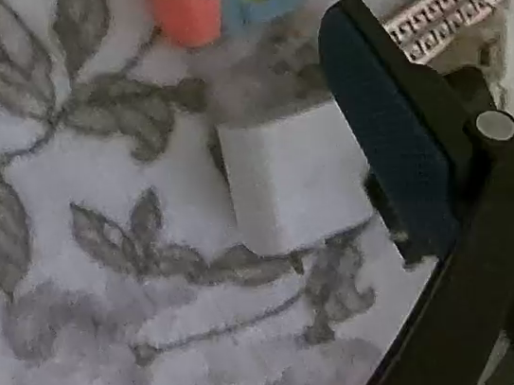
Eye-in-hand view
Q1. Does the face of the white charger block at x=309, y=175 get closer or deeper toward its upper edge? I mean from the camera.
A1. Closer.

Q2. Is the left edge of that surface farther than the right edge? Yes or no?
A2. No.

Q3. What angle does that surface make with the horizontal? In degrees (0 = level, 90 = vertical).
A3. 1 degree.

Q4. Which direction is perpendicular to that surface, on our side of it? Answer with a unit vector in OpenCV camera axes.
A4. x=0.34, y=0.21, z=-0.91

